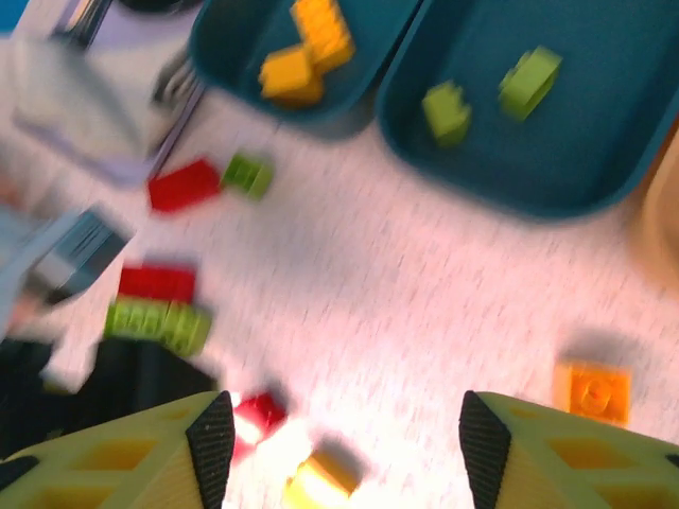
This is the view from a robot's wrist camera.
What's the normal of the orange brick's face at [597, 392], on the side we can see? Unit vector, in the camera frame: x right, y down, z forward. (-0.31, -0.12, -0.94)
